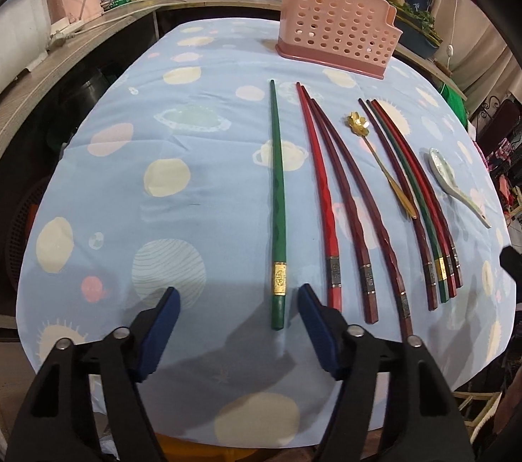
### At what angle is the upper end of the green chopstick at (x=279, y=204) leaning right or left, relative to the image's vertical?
1° left

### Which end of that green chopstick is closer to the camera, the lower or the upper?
lower

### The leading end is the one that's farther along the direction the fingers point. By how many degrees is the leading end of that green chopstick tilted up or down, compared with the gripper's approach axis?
53° up

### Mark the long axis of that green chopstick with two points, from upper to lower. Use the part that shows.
(x=271, y=79) and (x=276, y=329)

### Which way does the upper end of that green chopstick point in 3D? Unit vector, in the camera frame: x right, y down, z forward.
[0.03, -0.93, 0.37]

